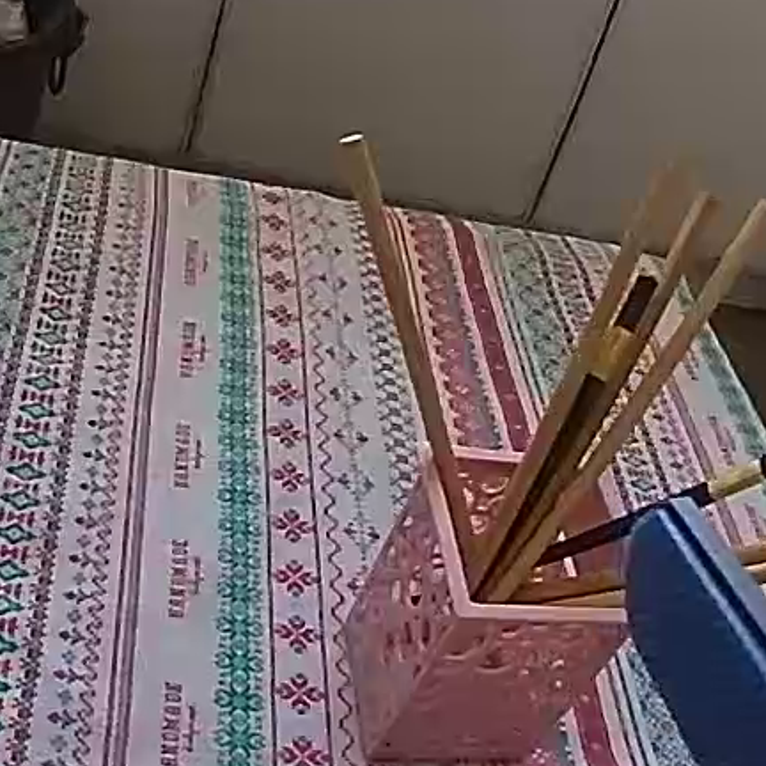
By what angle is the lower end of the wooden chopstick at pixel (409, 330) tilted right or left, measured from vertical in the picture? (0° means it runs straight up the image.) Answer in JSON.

{"direction": "right", "degrees": 16}

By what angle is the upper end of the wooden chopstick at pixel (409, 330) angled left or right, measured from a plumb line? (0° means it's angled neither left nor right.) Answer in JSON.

{"direction": "left", "degrees": 37}

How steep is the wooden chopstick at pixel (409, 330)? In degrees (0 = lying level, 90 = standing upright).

53°

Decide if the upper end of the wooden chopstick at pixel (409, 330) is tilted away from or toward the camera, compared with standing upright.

away

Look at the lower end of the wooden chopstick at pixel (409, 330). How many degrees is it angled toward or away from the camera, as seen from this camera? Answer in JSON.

{"direction": "away", "degrees": 20}

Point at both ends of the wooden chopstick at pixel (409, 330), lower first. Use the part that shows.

(462, 527) and (352, 134)

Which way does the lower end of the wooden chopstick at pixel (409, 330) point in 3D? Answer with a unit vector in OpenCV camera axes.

x=0.26, y=0.89, z=0.37

